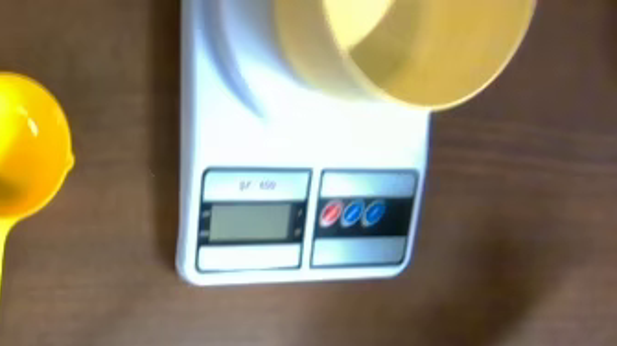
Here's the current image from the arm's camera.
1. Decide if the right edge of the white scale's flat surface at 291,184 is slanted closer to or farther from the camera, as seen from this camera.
Farther.
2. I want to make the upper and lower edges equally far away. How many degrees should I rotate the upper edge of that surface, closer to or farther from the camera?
Turn it 2° farther from the camera.
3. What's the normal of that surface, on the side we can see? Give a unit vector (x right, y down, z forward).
(0.63, 0.01, -0.78)
